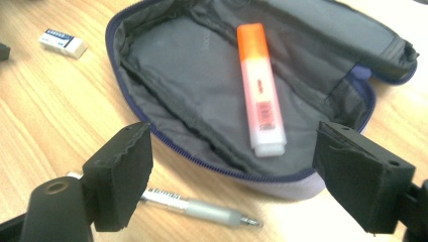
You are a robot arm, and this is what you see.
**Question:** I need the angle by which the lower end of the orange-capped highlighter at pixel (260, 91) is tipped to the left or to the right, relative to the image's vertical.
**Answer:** 10° right

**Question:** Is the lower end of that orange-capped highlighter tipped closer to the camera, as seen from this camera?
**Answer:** Yes

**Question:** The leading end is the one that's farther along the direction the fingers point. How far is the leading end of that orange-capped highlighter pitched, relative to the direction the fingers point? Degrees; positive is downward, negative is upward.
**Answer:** -50

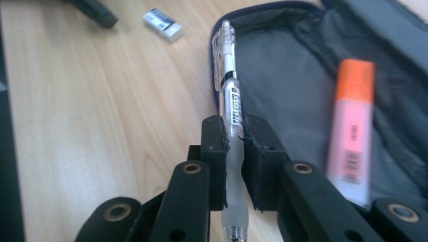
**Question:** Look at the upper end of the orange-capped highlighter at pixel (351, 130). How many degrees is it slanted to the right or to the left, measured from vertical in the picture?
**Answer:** 5° right

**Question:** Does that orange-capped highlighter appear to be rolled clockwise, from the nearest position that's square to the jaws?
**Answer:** Yes

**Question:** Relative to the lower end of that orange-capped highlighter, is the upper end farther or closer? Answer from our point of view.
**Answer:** Farther

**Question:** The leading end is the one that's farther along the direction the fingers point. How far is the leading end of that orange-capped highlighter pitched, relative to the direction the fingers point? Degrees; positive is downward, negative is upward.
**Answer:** -52

